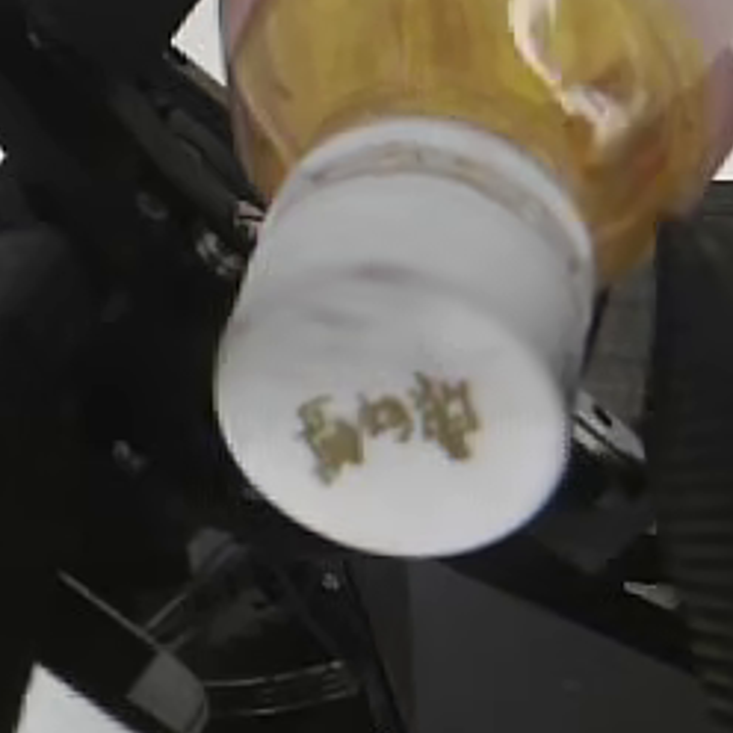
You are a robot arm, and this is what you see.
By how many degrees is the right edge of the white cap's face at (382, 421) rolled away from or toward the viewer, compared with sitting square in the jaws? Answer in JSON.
{"direction": "toward", "degrees": 13}
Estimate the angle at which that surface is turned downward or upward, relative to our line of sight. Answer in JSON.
{"direction": "down", "degrees": 35}
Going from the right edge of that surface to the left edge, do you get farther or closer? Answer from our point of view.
Farther.
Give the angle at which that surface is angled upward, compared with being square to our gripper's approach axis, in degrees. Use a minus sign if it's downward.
5
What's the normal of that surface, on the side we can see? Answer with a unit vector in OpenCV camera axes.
(-0.21, 0.53, -0.82)
